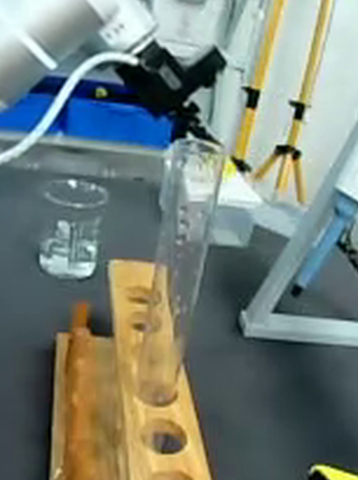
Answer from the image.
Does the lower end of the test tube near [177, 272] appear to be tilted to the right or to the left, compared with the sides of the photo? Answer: left
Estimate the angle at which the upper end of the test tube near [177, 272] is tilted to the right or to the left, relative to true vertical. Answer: 2 degrees left
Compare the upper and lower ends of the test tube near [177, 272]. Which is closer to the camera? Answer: upper
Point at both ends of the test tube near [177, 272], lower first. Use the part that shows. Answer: [151, 404] and [202, 140]
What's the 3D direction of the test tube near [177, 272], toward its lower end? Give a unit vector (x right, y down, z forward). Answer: (-0.16, 0.88, 0.44)
